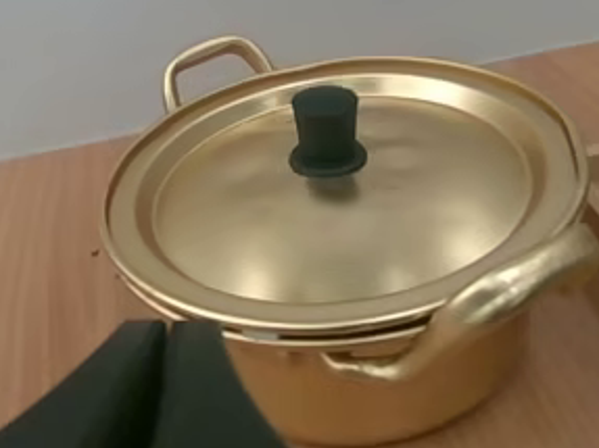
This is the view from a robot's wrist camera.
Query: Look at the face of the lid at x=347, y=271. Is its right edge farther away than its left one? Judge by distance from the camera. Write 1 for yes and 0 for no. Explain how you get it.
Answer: Normal (right, down, forward): [-0.15, -0.80, -0.58]
Result: 0
